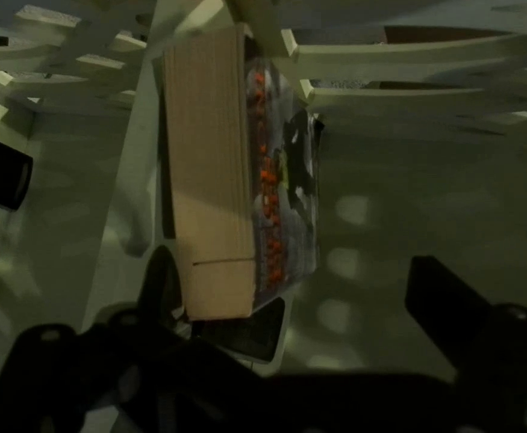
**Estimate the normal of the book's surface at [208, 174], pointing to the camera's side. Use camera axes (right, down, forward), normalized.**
x=-0.17, y=-0.11, z=-0.98

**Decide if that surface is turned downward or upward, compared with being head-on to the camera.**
upward

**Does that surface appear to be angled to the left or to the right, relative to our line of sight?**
to the left

